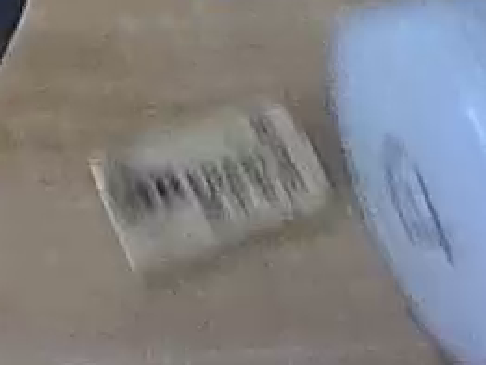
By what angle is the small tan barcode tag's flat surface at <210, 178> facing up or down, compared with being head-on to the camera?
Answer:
up by 23 degrees
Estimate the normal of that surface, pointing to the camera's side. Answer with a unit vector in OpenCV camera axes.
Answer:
x=-0.01, y=-0.39, z=-0.92
